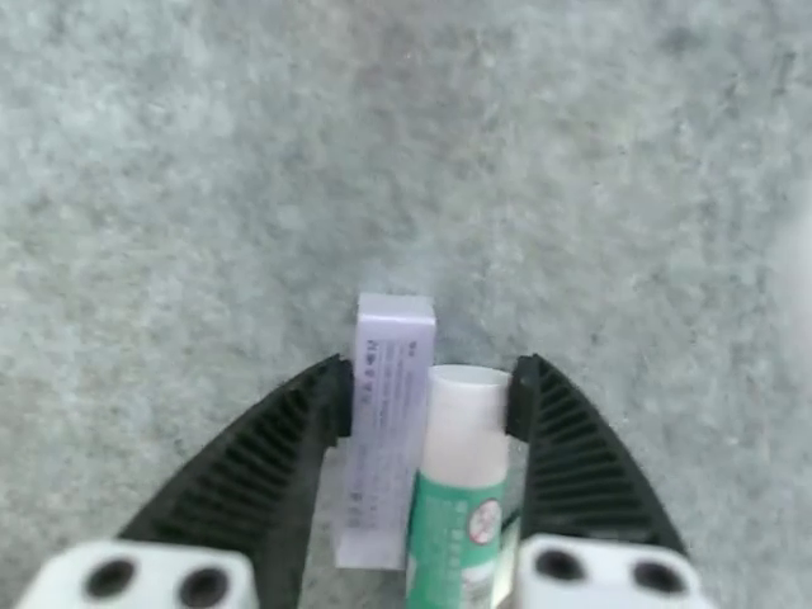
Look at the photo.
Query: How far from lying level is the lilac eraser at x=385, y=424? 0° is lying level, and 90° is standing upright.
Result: 2 degrees.
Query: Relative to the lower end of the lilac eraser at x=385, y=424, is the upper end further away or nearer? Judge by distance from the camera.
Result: Nearer.
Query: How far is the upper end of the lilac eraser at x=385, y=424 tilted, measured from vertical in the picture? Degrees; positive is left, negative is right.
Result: -6
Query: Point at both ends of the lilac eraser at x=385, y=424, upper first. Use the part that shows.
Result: x=398, y=293 and x=371, y=570
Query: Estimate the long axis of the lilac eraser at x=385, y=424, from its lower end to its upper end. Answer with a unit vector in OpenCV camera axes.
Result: (0.10, -0.95, -0.30)
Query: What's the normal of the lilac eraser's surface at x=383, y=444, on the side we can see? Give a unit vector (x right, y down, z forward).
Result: (-0.01, 0.30, -0.95)
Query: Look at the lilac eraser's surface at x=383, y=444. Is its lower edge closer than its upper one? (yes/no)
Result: No.
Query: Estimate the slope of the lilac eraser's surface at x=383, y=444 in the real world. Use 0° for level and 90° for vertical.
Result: 3 degrees.
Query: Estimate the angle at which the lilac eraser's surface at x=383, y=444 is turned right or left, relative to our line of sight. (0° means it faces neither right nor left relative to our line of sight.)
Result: Left by 3 degrees.
